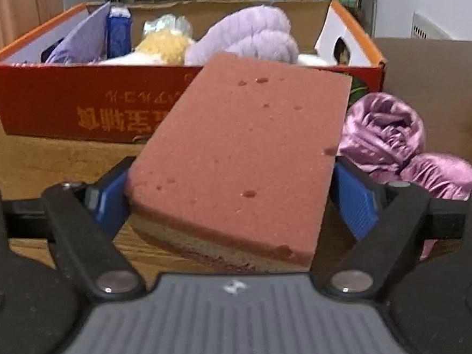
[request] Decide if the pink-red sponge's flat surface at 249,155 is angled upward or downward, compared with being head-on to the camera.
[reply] up
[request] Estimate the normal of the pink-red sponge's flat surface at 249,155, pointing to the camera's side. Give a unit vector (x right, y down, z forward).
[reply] (0.02, -0.63, -0.77)
